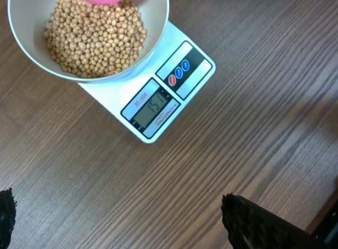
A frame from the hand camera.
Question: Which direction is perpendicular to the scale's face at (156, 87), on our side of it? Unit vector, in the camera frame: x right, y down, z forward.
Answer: (0.29, -0.02, -0.96)

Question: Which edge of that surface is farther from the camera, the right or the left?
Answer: Right

